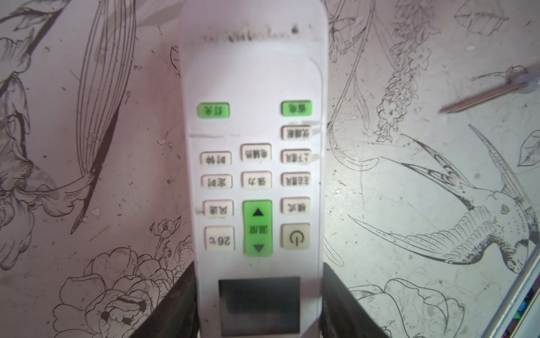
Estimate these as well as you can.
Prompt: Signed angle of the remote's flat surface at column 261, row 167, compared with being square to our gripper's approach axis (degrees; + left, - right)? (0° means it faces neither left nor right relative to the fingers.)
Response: 1

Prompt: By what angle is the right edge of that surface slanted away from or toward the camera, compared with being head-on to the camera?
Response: away from the camera by 1 degree

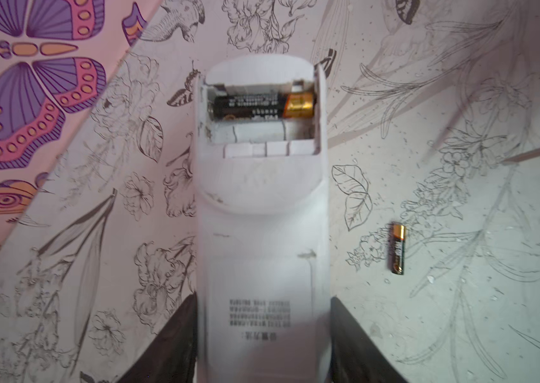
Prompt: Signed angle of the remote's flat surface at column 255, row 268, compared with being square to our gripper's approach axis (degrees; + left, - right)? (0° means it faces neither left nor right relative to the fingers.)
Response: 7

